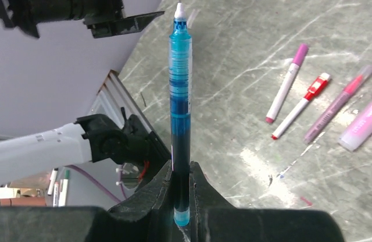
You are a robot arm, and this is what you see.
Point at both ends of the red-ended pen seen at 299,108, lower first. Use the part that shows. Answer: 273,138 and 328,74
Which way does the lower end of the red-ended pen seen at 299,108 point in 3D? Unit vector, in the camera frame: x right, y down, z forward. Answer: (-0.54, 0.79, 0.28)
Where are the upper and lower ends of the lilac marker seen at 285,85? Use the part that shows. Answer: 305,44 and 268,122
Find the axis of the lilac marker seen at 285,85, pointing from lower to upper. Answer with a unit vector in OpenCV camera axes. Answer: (0.40, -0.91, -0.07)
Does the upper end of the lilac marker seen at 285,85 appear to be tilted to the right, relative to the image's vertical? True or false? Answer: True
